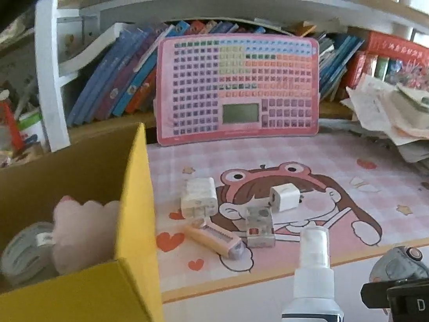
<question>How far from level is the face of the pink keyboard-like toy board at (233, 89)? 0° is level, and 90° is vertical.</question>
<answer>66°</answer>
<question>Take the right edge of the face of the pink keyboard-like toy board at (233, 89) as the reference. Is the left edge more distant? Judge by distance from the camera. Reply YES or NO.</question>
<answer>NO</answer>
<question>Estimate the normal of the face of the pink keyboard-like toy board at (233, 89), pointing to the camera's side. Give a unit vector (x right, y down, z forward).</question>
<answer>(0.08, 0.04, -1.00)</answer>
